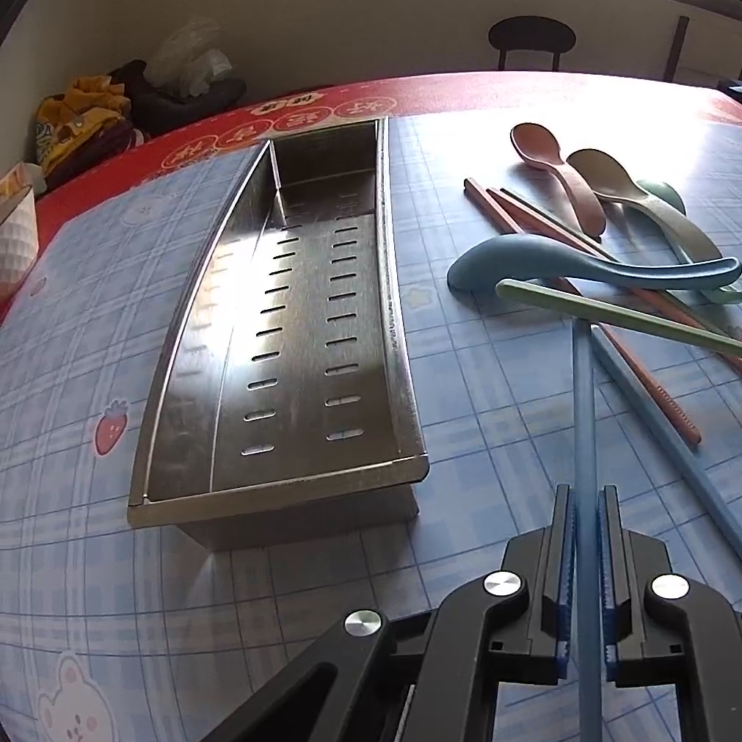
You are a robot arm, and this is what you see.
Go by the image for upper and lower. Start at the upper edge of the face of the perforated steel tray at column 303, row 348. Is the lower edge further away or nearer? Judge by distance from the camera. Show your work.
Normal (right, down, forward): x=-0.19, y=-0.65, z=-0.73
Result: nearer

